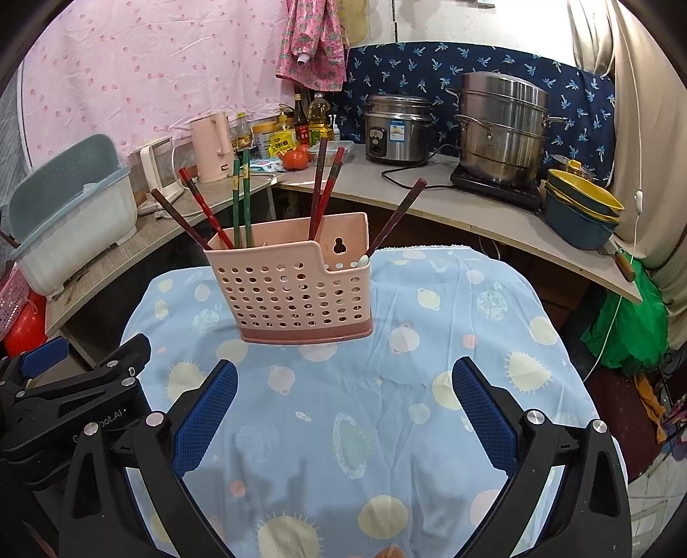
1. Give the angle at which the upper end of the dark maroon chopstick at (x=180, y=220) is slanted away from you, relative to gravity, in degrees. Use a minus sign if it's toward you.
0
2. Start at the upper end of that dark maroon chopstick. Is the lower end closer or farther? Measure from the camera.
Farther.
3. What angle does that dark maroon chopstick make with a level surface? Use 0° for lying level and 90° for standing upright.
70 deg.
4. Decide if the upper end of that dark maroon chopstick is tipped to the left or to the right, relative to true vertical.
To the left.
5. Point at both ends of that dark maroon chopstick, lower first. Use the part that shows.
(x=210, y=251) and (x=152, y=189)
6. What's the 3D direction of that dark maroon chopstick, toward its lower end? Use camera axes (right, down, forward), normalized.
[0.33, 0.56, 0.76]
